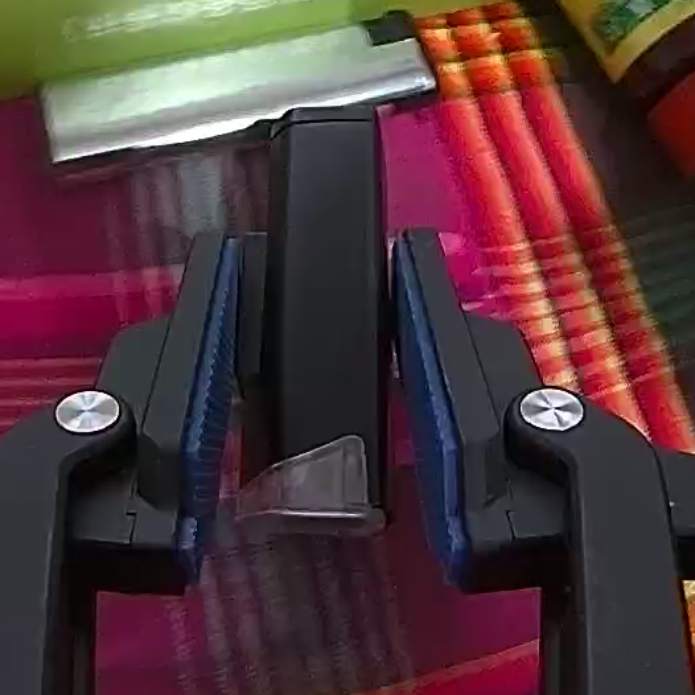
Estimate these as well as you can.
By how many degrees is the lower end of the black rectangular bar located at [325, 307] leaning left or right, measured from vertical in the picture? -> left by 6°
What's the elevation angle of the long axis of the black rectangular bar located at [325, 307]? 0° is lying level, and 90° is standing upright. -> 4°
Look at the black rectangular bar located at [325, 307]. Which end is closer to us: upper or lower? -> the lower end
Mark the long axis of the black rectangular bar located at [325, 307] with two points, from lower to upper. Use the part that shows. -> [304, 508] and [344, 104]
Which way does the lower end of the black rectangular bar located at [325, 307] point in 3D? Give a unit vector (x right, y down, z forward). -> [-0.08, 0.96, -0.27]
